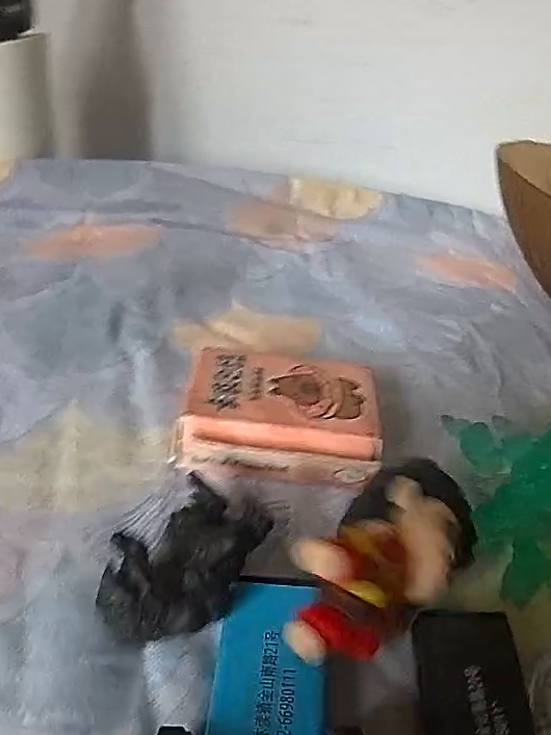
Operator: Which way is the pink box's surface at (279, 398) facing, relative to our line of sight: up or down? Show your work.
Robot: Normal (right, down, forward): x=0.09, y=-0.82, z=-0.56
Result: Up
